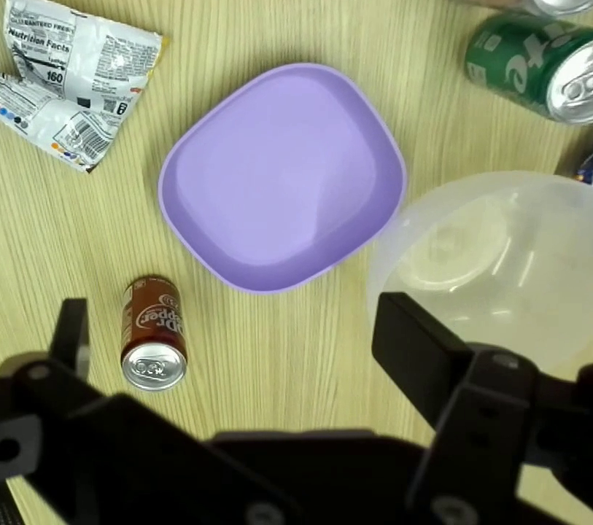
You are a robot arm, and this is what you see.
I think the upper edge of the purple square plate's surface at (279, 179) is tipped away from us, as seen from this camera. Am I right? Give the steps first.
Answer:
Normal (right, down, forward): (0.25, 0.51, -0.82)
Result: no
